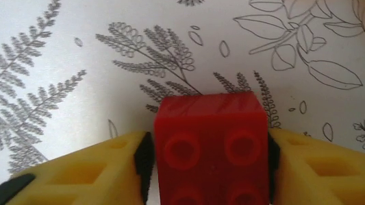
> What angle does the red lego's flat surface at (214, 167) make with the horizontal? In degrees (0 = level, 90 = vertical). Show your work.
Normal (right, down, forward): x=-0.04, y=0.30, z=-0.95
Up: x=-0.06, y=0.33, z=-0.94
Result: 2°
